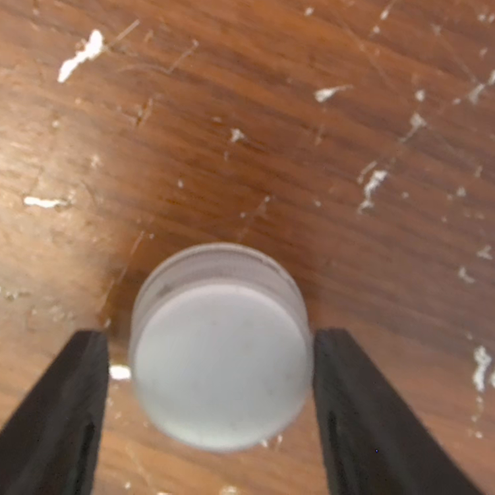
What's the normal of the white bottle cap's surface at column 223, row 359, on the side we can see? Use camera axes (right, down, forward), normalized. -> x=0.11, y=0.38, z=-0.92
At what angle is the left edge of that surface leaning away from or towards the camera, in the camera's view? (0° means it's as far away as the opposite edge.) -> towards the camera by 3 degrees
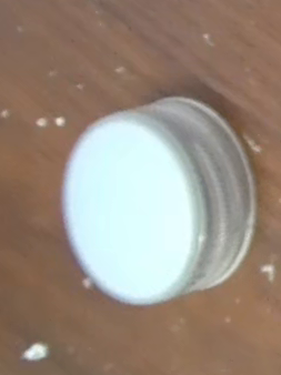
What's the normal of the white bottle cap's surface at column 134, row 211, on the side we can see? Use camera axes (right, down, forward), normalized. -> x=-0.78, y=0.18, z=-0.60
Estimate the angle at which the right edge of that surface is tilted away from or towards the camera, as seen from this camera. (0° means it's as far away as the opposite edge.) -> towards the camera by 52 degrees
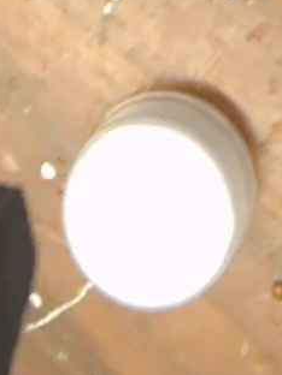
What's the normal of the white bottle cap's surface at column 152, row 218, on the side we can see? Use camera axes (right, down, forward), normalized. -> x=-0.24, y=0.33, z=-0.91
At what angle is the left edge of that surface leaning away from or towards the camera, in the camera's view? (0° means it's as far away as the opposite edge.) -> away from the camera by 14 degrees
